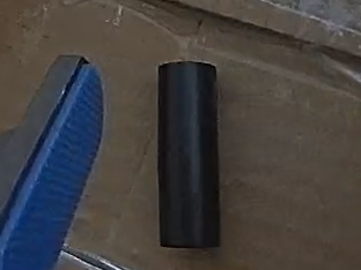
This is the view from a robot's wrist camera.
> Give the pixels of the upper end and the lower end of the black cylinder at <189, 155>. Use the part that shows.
<189, 60> and <190, 250>
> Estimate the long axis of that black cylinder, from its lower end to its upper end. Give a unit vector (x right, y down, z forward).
[0.01, -0.99, 0.13]
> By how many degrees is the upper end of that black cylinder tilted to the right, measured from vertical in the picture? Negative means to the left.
0
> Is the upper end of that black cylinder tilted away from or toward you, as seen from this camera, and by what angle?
Away from me by 6°.
